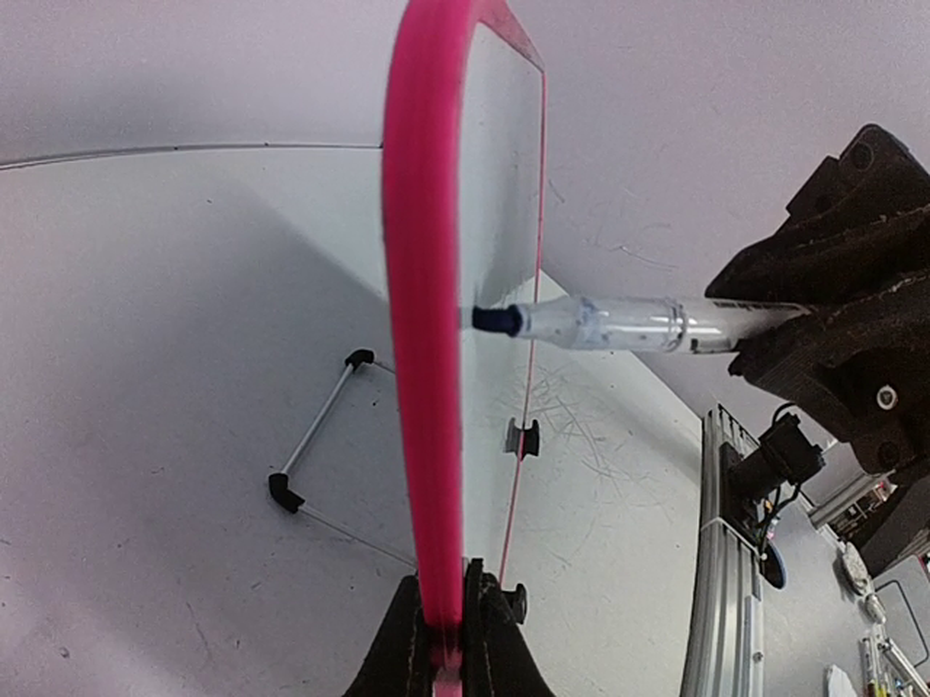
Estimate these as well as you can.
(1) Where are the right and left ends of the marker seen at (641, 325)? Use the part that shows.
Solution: (810, 325) and (473, 327)
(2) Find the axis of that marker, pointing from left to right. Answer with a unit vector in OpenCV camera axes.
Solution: x=0.97, y=-0.02, z=0.24
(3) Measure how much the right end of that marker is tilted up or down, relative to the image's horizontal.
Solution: 0°
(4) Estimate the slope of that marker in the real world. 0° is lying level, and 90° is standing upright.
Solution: 24°
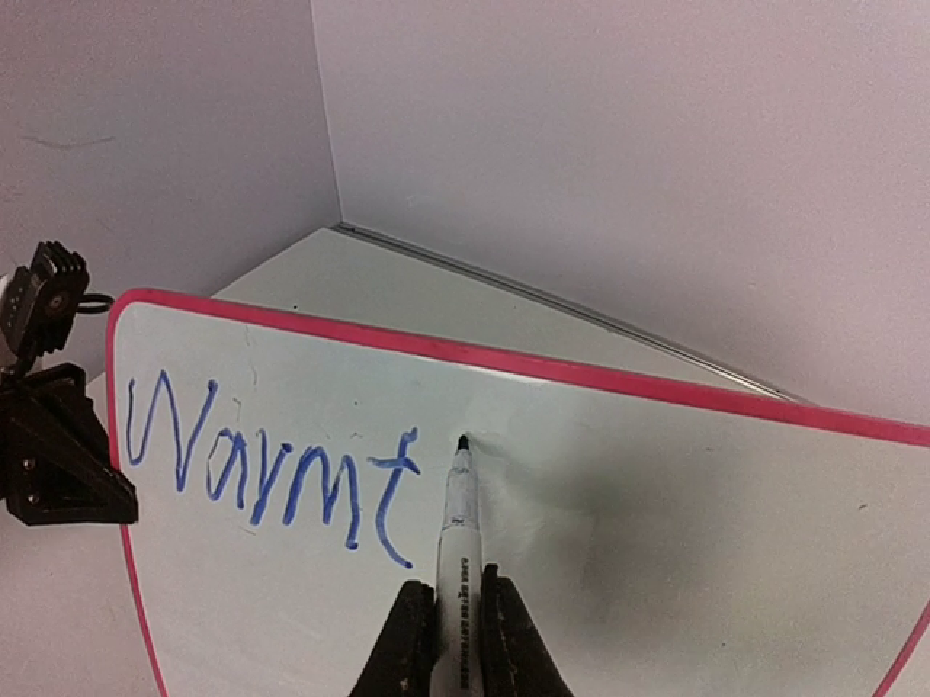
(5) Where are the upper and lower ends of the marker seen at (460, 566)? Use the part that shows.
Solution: (462, 436) and (458, 696)
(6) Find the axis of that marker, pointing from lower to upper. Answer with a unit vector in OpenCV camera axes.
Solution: x=0.00, y=-0.27, z=0.96
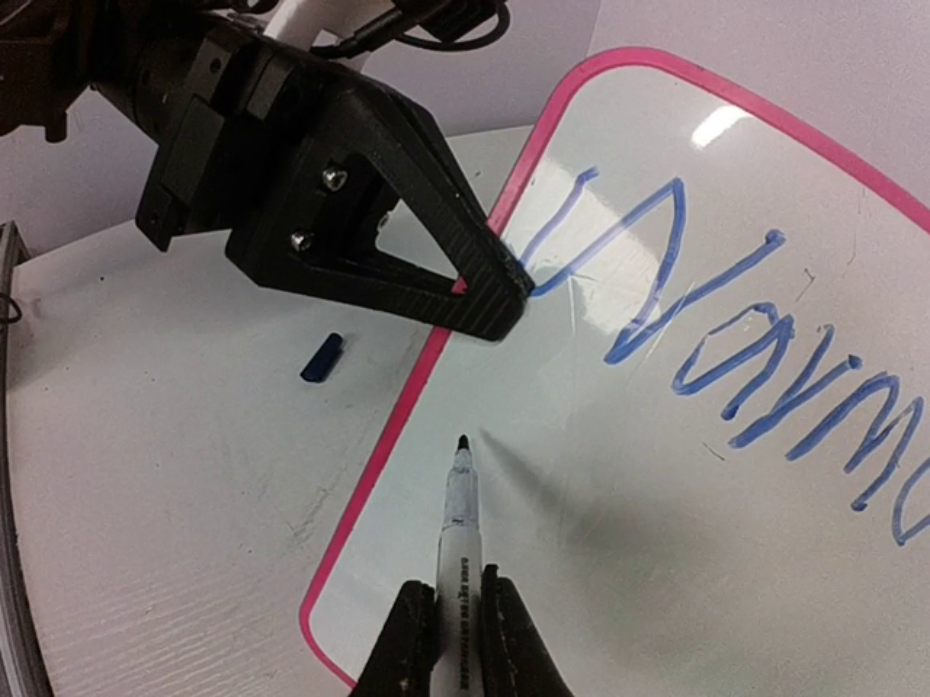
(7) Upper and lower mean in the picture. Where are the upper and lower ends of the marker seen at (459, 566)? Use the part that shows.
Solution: (462, 436) and (456, 696)
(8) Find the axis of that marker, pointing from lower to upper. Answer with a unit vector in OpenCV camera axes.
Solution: x=0.00, y=-0.37, z=0.93
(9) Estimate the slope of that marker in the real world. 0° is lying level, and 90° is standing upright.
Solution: 28°
